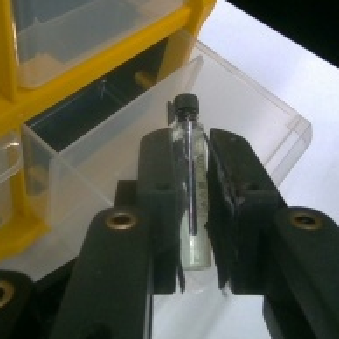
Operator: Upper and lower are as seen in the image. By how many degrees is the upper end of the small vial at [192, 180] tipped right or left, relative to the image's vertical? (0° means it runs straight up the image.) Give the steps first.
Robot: Ends: upper [185, 94]; lower [199, 270]
Result: Left by 4 degrees.
